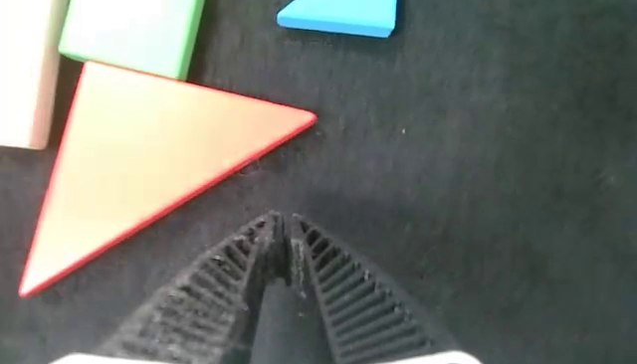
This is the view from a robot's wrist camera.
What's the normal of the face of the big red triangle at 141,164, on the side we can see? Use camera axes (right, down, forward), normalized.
x=0.06, y=-0.02, z=-1.00
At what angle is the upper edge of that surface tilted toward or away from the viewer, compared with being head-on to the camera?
away from the viewer by 3°
